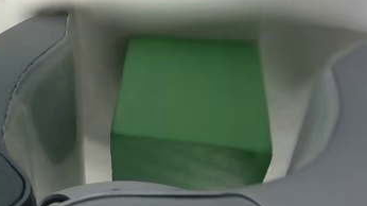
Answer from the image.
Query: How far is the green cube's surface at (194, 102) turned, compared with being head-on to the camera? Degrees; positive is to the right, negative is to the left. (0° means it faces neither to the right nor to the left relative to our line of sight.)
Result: 8
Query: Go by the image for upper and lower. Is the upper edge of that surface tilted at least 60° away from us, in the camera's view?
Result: Nope.
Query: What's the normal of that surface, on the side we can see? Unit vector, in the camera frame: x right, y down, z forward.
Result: x=0.09, y=-0.66, z=-0.75
